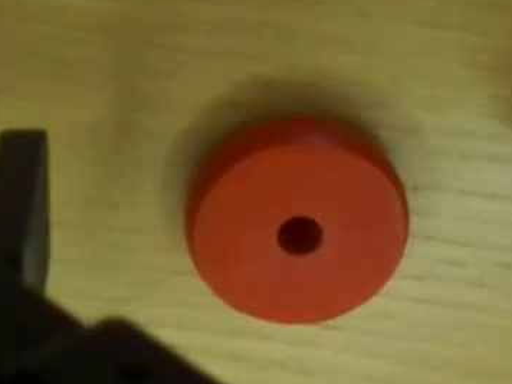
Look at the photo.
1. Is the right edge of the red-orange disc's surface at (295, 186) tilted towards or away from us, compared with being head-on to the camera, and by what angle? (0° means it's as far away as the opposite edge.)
8° away from us
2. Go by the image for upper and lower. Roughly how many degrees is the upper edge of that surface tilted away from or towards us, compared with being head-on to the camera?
30° towards us
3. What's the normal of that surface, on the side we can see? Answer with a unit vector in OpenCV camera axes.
(0.08, 0.50, -0.86)
